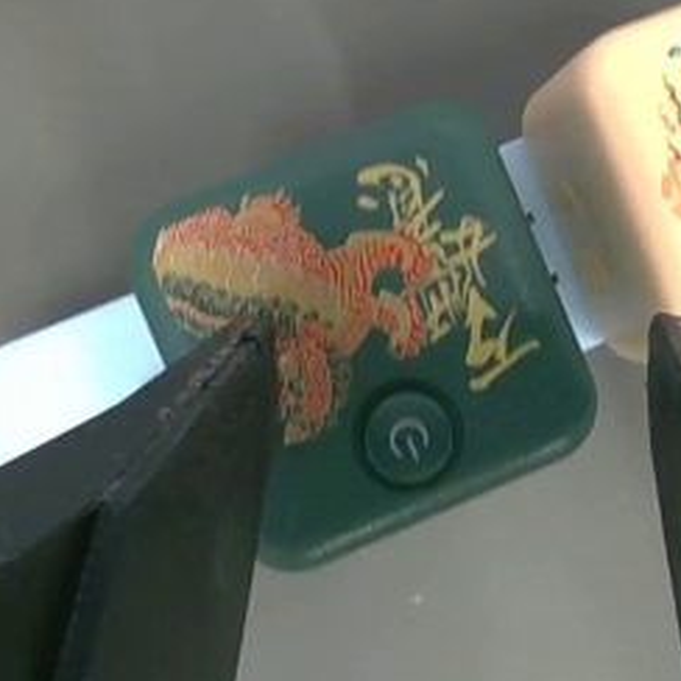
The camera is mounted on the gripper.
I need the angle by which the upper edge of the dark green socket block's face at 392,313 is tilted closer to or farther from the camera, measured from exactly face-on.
Closer by 1 deg.
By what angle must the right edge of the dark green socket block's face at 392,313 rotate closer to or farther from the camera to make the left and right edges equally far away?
Turn it closer to the camera by 3 deg.
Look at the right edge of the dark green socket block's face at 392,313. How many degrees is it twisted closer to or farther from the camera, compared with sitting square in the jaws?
Farther by 7 deg.
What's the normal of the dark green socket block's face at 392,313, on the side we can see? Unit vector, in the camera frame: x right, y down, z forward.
[0.01, 0.05, -1.00]
